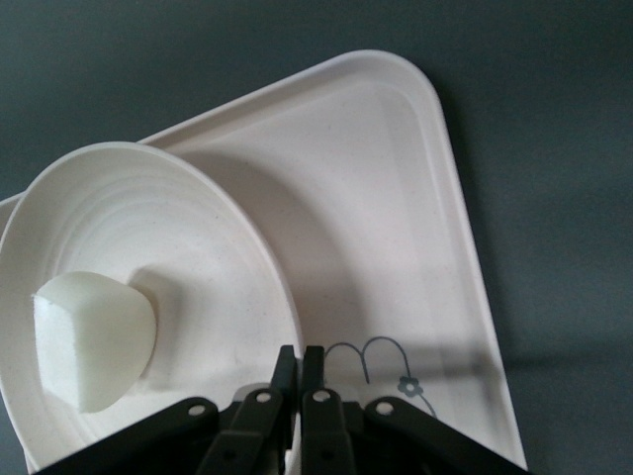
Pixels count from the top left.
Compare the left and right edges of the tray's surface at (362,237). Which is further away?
left
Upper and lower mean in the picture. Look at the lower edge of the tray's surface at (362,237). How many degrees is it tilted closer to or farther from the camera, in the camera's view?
farther by 2 degrees
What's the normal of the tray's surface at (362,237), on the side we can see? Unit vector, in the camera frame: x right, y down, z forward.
(-0.37, 0.03, -0.93)
